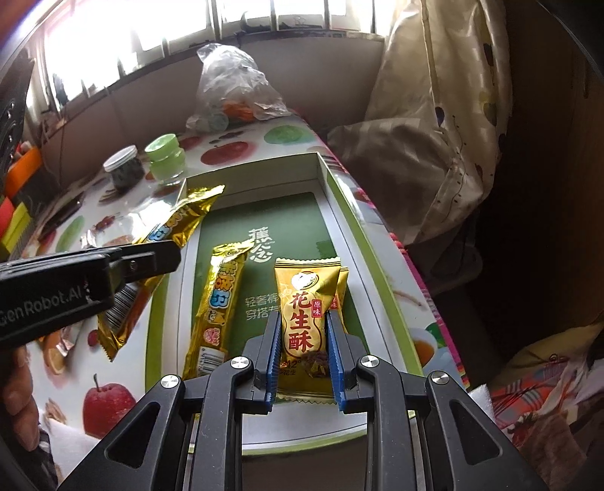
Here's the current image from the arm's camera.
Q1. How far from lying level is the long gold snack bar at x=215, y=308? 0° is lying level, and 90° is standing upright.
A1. 1 degree

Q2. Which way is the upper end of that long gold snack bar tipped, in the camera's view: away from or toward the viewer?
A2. Away

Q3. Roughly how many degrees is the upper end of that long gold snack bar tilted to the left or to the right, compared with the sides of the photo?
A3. 14 degrees right

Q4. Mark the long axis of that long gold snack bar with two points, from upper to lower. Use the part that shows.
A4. x=237, y=233 and x=199, y=383

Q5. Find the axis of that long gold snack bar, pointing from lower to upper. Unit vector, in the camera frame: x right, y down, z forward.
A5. x=0.04, y=-0.73, z=0.68

